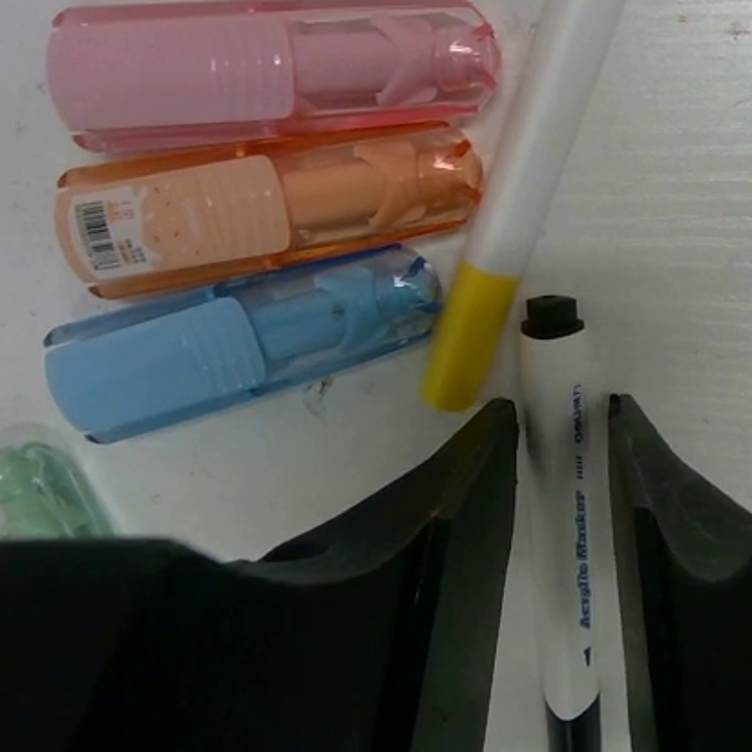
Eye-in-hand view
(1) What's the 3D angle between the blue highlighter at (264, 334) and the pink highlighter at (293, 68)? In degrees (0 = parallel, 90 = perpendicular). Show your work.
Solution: Ends: right (438, 281); left (53, 399)
Axis, left to right (right, down, forward): (0.89, -0.26, -0.37)
Other ends: right (498, 52); left (48, 88)
Other axis, left to right: (0.95, -0.04, -0.32)
Result: 13°
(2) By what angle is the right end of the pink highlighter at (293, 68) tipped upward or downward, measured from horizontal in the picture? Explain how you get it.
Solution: Ends: right (498, 52); left (48, 88)
Result: 5° up
